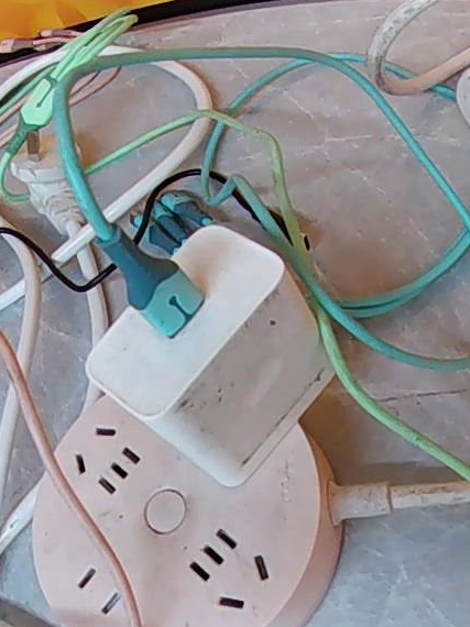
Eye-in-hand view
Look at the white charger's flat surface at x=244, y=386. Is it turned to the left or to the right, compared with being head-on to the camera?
To the right.
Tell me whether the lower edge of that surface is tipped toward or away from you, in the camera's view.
Away from me.
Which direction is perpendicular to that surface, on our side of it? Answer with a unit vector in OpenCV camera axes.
x=0.68, y=0.42, z=-0.59
